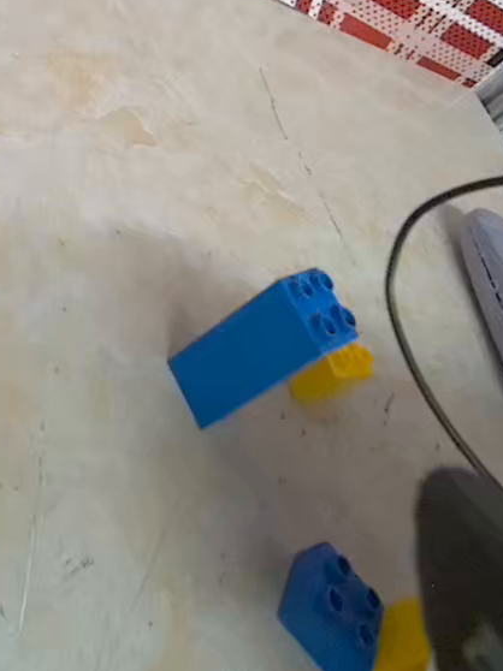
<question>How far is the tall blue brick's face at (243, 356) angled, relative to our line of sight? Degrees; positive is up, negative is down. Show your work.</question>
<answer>Normal (right, down, forward): x=-0.50, y=0.28, z=-0.82
Result: -20</answer>
